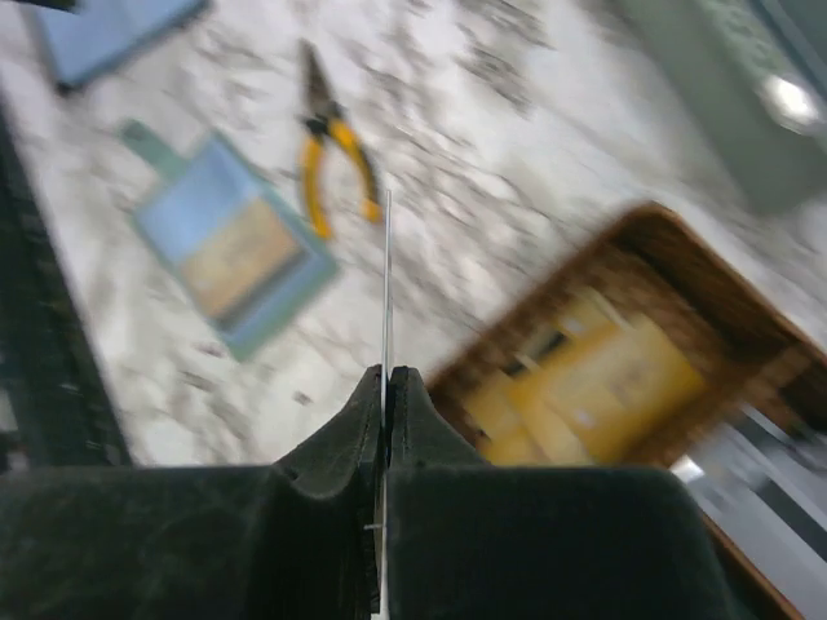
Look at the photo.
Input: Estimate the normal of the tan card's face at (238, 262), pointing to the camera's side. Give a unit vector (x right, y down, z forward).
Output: (-0.19, -0.14, -0.97)
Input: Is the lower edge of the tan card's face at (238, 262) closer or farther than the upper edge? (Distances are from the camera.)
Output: Closer
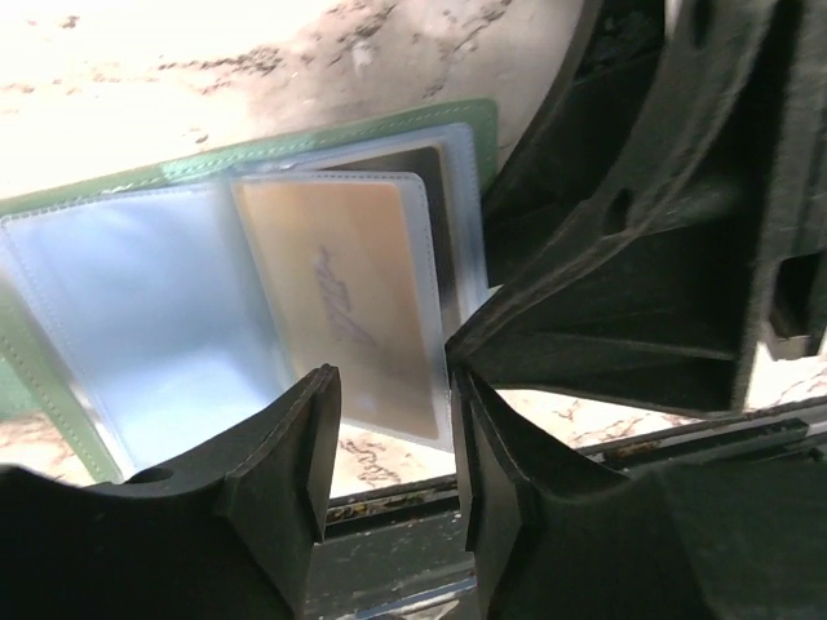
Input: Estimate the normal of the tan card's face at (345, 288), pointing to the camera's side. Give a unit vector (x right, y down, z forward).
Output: (-0.47, 0.46, -0.75)
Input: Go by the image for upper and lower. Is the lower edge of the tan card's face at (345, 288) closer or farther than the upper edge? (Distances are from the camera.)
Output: Farther
